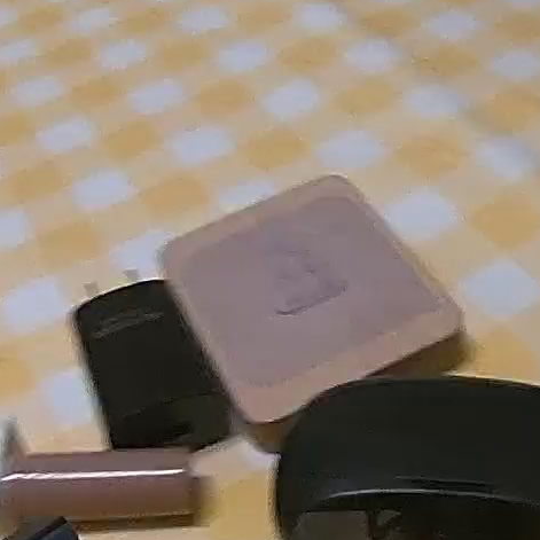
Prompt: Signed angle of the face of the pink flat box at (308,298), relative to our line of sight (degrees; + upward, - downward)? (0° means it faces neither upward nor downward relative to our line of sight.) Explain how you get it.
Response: Normal (right, down, forward): [-0.14, -0.68, -0.72]
Result: 41

